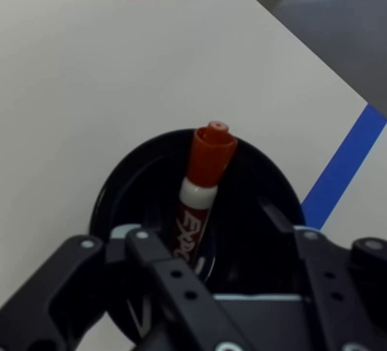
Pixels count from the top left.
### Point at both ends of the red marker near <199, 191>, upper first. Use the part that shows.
<218, 121> and <181, 260>

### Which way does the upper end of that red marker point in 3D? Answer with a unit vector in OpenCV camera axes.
x=0.21, y=-0.85, z=-0.48

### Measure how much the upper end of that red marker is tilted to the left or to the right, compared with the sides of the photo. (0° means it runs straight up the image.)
15 degrees right.

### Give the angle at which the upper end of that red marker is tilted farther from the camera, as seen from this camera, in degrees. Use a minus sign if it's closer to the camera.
-32

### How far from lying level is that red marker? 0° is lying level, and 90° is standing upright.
45 degrees.

